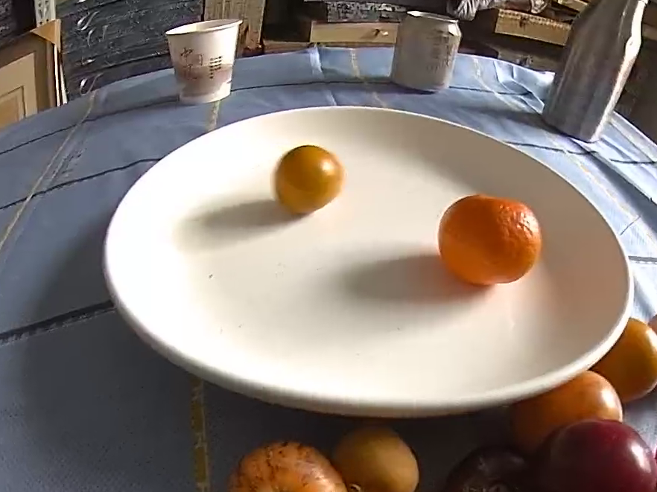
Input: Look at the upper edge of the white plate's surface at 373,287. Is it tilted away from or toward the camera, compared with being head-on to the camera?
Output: Away.
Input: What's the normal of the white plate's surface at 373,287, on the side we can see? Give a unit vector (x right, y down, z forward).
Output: (0.04, -0.81, -0.58)
